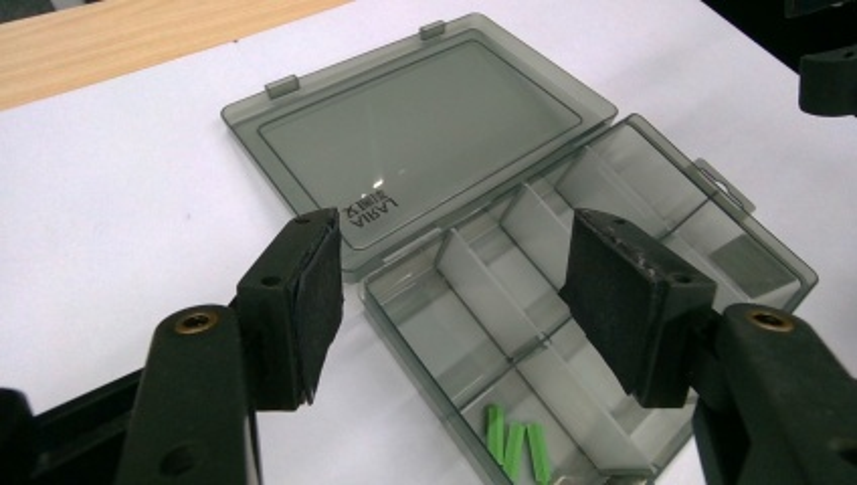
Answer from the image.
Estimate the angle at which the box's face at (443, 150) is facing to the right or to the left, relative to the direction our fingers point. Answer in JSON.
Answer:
{"direction": "right", "degrees": 14}
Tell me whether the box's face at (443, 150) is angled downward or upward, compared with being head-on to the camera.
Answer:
Up.
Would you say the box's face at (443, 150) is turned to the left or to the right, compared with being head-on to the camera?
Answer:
Right.
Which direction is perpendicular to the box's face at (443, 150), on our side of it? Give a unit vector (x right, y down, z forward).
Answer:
x=0.17, y=-0.43, z=-0.88
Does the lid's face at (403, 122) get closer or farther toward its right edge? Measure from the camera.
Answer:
Farther.
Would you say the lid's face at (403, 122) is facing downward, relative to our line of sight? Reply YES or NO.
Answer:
NO
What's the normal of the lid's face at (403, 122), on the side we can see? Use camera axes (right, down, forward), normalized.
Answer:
x=0.17, y=-0.45, z=-0.88
